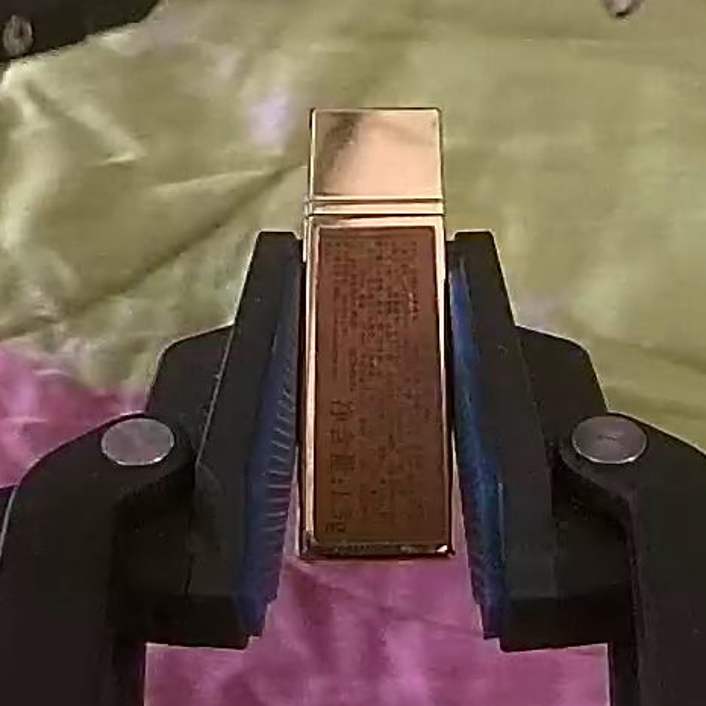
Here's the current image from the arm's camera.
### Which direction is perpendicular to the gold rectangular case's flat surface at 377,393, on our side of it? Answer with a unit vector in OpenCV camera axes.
x=-0.11, y=-0.30, z=-0.95

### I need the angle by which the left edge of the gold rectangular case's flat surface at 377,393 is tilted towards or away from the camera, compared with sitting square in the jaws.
5° away

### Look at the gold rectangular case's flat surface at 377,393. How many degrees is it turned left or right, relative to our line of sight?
5° left

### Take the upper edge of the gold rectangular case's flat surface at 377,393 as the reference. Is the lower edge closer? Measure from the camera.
Yes

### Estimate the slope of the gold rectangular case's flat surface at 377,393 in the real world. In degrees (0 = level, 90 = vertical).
3°

